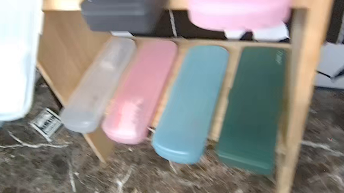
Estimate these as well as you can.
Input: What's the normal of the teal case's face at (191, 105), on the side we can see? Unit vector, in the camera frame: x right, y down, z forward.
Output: (-0.20, -0.64, -0.74)
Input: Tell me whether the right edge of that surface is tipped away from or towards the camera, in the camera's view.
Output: towards
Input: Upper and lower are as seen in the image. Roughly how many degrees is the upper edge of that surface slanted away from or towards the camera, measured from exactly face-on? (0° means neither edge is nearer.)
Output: away by 39 deg
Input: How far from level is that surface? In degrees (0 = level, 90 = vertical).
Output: 2 deg
